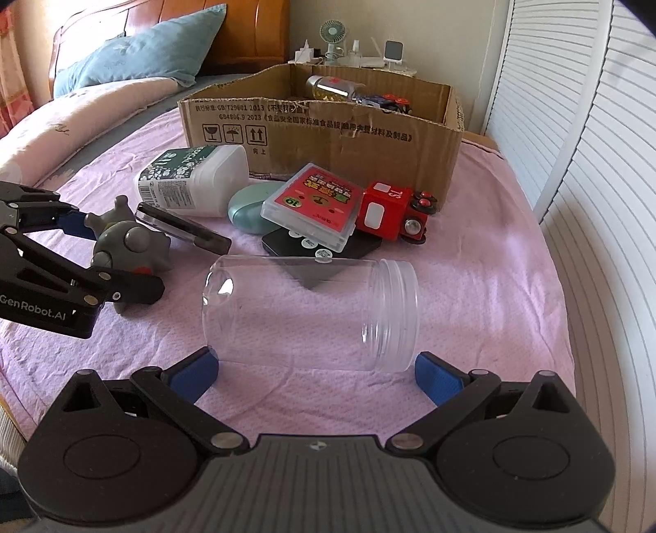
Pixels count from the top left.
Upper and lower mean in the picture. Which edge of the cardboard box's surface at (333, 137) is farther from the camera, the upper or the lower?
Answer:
Lower
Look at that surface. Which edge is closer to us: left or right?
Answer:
Right
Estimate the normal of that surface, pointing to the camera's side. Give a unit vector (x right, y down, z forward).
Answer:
[-0.32, 0.66, -0.68]
